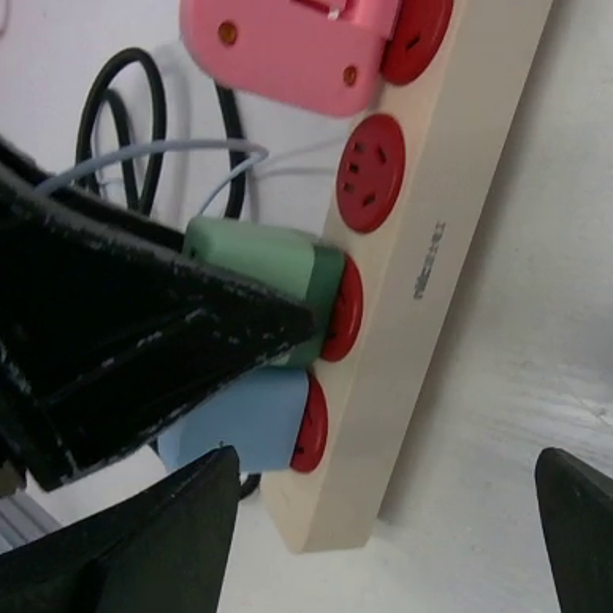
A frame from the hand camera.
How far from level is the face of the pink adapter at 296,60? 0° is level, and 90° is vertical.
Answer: 67 degrees
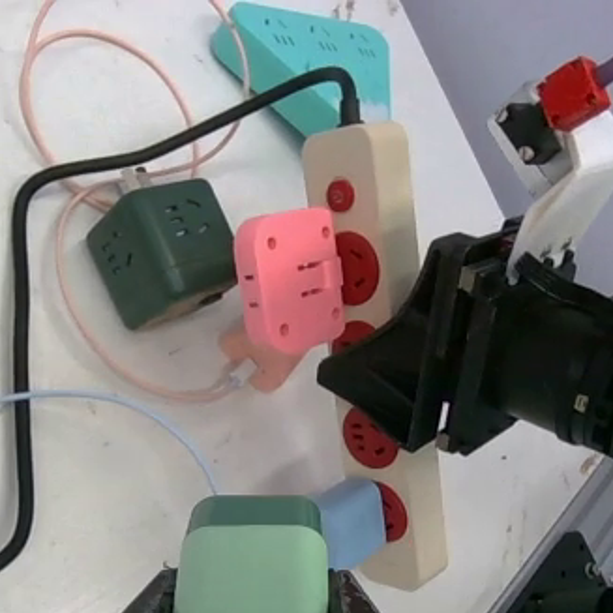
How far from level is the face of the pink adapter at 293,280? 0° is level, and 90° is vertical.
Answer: 20 degrees
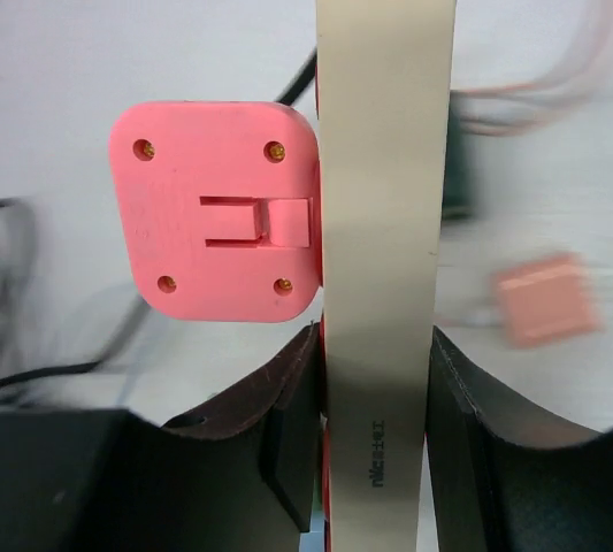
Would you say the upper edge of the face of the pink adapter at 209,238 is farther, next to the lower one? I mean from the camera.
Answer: No
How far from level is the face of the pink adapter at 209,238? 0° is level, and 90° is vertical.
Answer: 33 degrees
